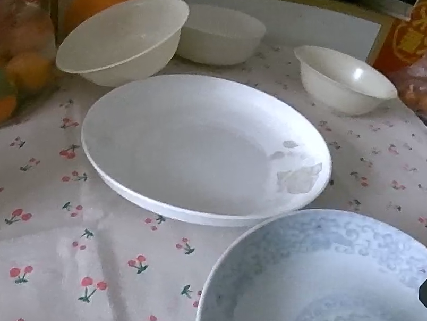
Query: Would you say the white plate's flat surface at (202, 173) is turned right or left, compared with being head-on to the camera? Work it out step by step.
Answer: Normal (right, down, forward): (0.18, -0.78, -0.59)
Result: Right
